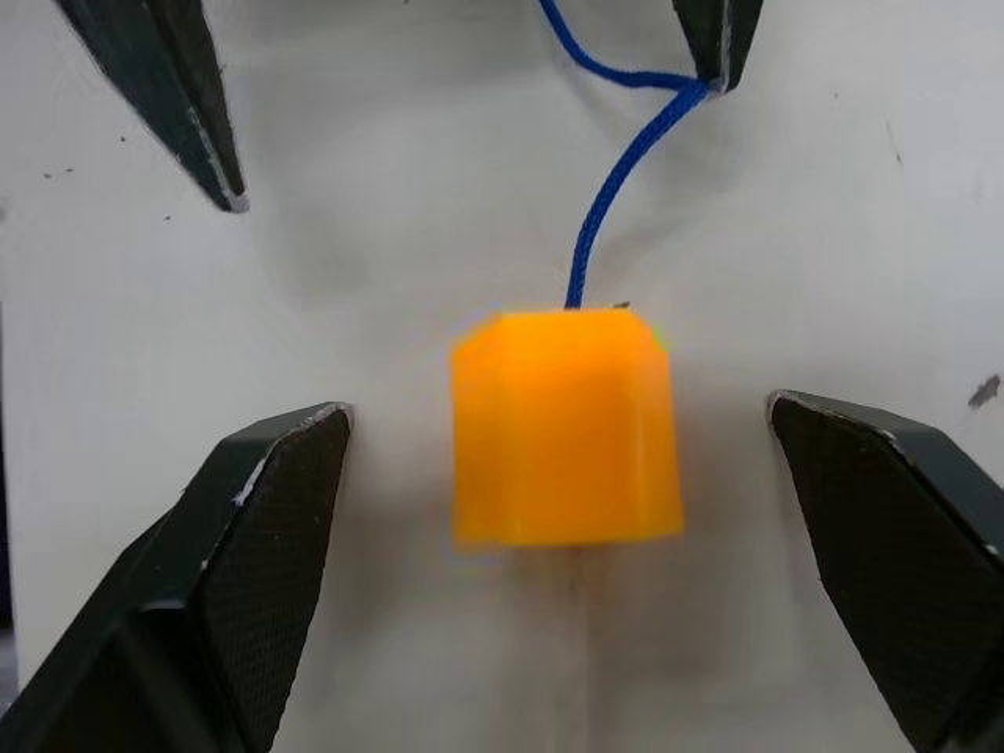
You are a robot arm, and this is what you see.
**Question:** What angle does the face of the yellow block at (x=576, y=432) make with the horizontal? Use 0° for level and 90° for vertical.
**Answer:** 2°

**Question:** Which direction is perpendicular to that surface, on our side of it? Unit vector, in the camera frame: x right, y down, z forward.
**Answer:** [0.00, -0.21, -0.98]

